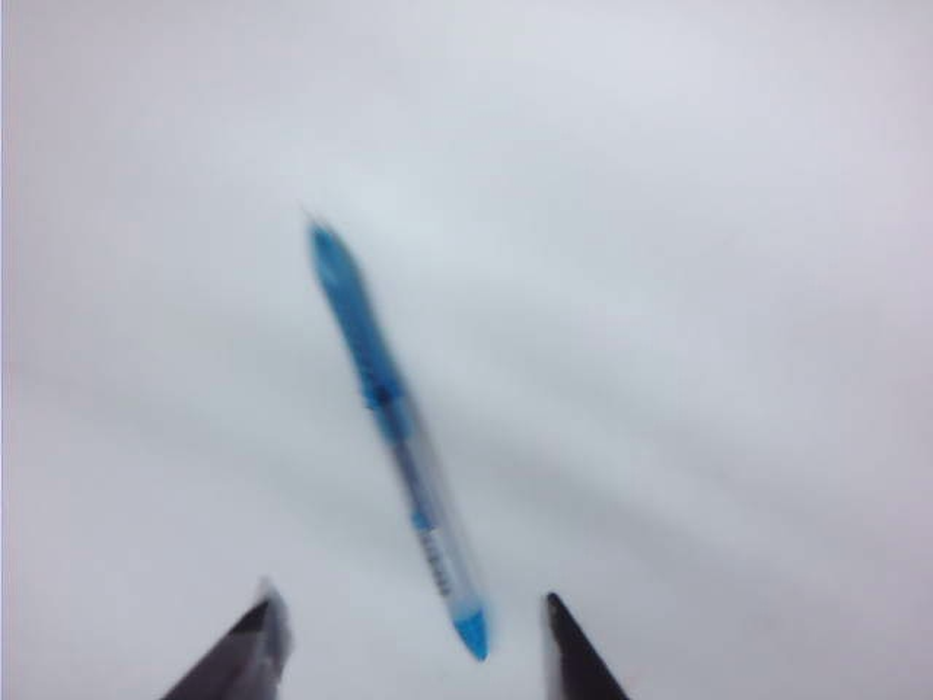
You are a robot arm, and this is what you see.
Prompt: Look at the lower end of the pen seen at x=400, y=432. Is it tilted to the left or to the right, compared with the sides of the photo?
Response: Right

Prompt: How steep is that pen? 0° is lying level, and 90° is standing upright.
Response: 2°

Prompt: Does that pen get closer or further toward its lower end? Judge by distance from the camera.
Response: Further

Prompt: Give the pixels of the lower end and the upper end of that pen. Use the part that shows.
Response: x=483, y=659 and x=320, y=219

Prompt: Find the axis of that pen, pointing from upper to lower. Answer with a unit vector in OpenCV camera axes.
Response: x=0.31, y=0.92, z=0.23

